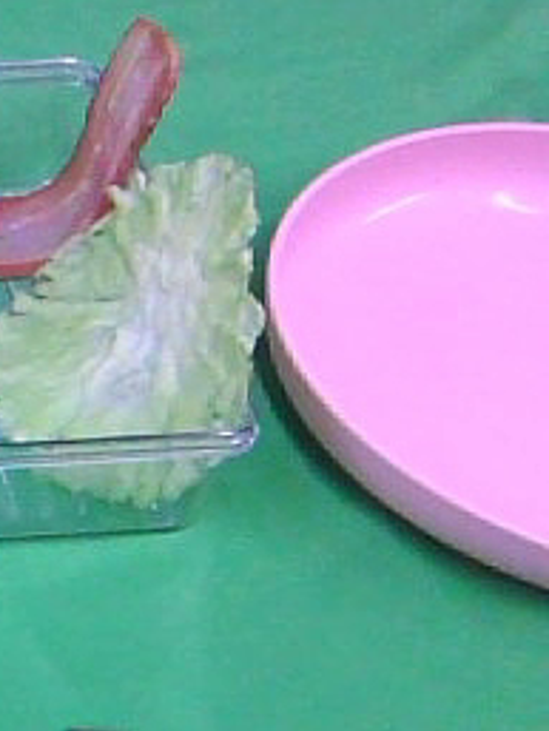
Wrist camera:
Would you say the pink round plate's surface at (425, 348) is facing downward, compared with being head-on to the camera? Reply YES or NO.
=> NO
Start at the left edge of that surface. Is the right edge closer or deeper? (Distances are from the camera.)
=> deeper
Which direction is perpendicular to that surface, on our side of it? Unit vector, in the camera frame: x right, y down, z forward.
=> [0.34, -0.67, -0.66]
